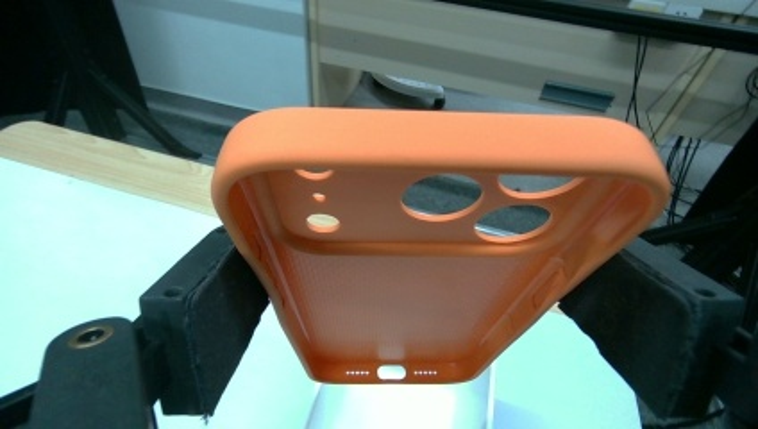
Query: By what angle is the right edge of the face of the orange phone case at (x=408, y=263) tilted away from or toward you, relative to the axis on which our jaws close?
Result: 0°
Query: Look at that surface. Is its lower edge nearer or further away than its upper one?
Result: further away
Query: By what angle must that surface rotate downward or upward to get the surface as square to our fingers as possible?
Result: turn it 36° upward
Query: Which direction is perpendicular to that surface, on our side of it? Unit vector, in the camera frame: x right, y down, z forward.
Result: x=-0.01, y=0.80, z=-0.60
